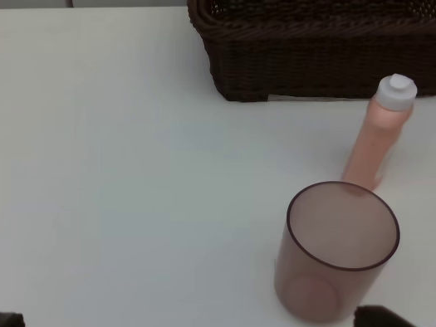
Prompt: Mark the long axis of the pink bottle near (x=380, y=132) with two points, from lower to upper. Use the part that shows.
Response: (x=358, y=185) and (x=404, y=76)

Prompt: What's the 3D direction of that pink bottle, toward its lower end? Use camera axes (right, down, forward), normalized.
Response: x=-0.04, y=0.66, z=0.75

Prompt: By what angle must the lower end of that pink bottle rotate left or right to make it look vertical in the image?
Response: Turn it right by 23 deg.

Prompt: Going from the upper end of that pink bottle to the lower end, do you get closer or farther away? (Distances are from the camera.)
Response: Farther away.

